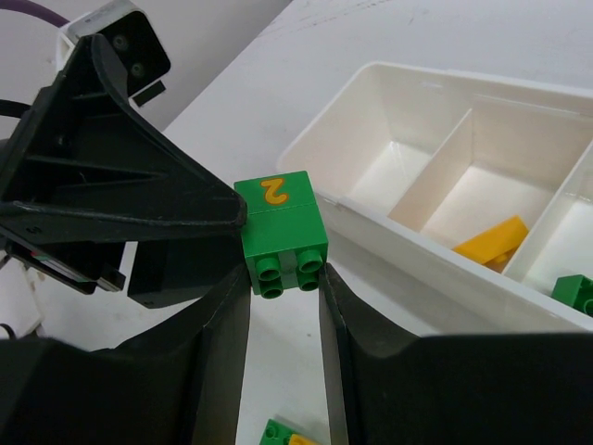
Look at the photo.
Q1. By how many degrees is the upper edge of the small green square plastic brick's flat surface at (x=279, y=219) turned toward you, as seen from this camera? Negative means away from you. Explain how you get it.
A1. Normal (right, down, forward): x=0.01, y=-0.61, z=-0.79
Result: -38

